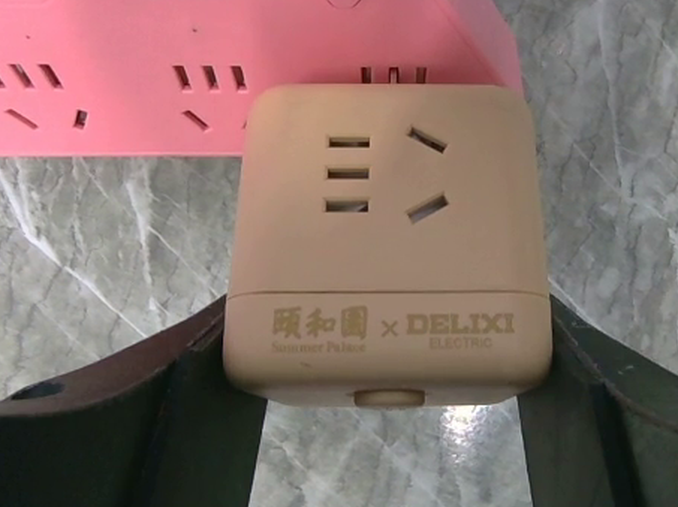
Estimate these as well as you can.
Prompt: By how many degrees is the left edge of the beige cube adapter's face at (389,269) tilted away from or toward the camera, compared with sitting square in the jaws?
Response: 3 deg toward the camera

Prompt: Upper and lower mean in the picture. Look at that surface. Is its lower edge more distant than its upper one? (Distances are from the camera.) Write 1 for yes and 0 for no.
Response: 0

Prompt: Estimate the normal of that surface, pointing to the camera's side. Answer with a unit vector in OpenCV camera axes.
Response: x=-0.09, y=-0.26, z=-0.96

